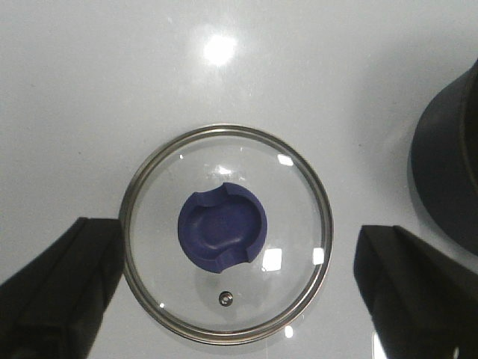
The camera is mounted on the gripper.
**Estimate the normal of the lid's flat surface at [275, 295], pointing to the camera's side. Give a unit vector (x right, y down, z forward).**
(-0.03, -0.15, -0.99)

